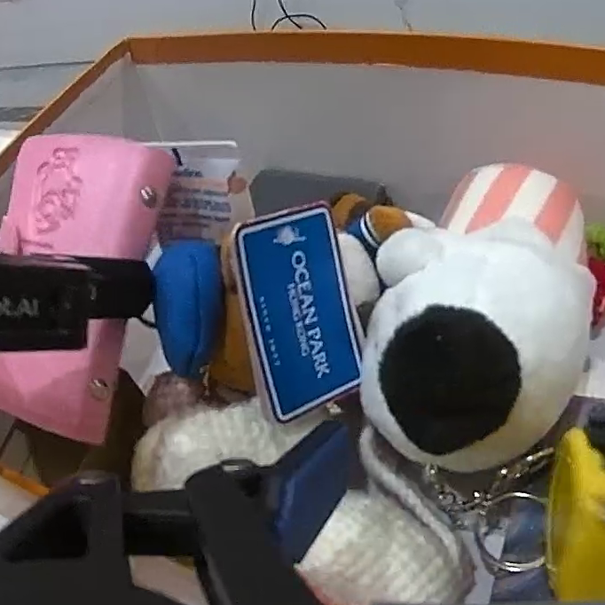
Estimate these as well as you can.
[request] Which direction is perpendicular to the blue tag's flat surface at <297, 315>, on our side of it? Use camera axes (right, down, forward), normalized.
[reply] [0.48, 0.01, -0.88]
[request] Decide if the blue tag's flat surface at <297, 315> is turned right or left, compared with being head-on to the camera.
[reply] Right.
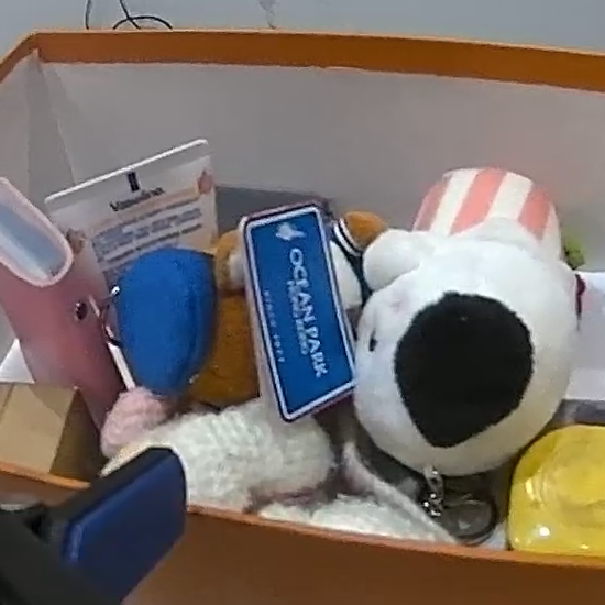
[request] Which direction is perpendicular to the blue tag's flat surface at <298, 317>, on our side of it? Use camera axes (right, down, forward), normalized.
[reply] [0.74, -0.07, -0.67]
